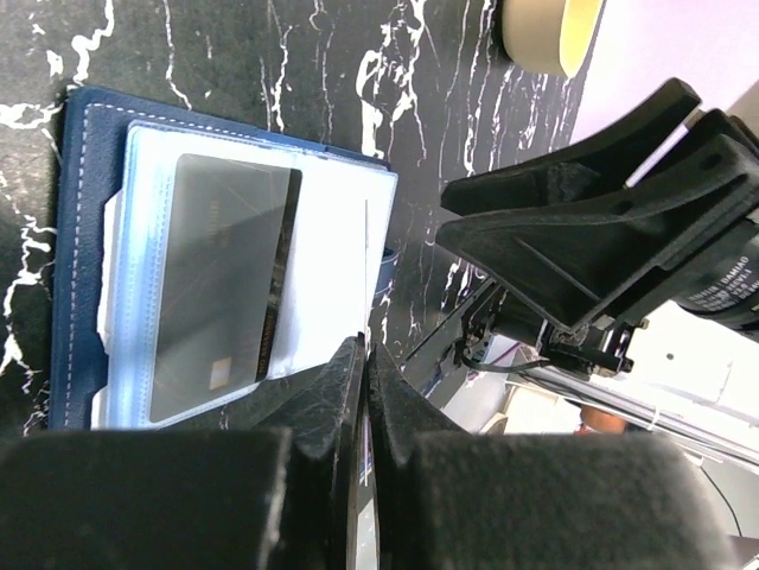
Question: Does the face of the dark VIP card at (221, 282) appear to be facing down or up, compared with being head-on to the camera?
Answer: Down.

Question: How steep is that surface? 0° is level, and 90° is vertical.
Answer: 0°.

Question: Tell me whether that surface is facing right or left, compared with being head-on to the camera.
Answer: Right.

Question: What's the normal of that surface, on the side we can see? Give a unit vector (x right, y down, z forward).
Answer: x=0.84, y=0.31, z=-0.44

